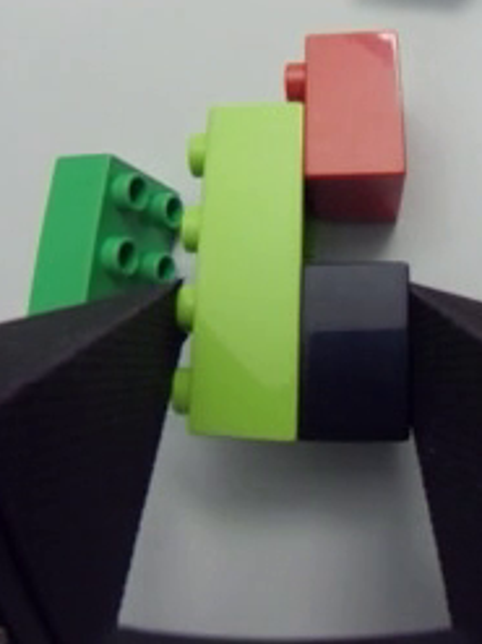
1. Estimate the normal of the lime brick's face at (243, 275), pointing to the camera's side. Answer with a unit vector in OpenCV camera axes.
(-0.24, -0.13, -0.96)
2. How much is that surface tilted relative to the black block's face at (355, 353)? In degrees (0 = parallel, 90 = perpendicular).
5°.
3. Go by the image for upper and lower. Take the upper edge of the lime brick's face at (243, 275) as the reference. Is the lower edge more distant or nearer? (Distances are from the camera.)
Nearer.
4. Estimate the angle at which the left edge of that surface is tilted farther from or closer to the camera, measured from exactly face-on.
Farther from the camera by 14°.
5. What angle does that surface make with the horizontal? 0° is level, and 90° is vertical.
14°.
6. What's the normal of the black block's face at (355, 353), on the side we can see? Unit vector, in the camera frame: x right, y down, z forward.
(-0.18, -0.07, -0.98)
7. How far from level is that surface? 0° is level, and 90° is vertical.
18°.
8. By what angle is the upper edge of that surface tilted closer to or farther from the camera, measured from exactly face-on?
Farther from the camera by 1°.
